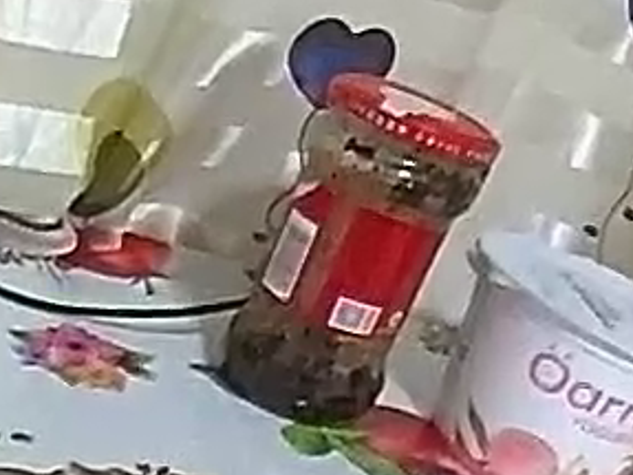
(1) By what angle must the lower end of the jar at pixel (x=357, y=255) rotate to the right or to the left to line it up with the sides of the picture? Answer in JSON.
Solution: {"turn": "right", "degrees": 25}
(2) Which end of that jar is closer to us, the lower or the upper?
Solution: Upper.
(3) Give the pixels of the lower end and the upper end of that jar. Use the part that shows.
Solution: (x=284, y=415) and (x=431, y=97)
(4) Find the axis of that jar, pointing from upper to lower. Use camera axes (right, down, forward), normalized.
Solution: x=-0.37, y=0.88, z=0.31
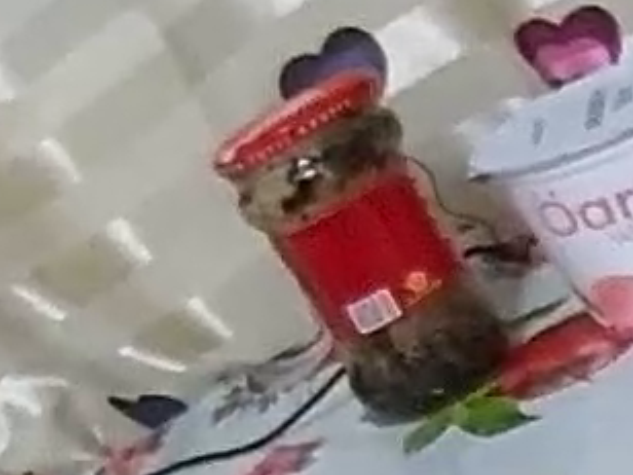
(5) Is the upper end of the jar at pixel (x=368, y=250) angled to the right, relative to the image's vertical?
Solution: Nope.
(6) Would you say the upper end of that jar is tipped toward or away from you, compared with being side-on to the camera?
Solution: Toward.
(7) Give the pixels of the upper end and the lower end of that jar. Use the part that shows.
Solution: (x=286, y=100) and (x=452, y=402)
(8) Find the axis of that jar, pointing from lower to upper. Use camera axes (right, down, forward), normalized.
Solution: x=-0.49, y=-0.84, z=-0.21
